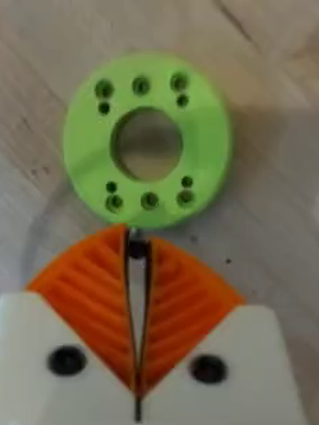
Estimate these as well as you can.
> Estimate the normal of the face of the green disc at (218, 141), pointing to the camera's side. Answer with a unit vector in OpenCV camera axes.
x=-0.05, y=0.14, z=-0.99
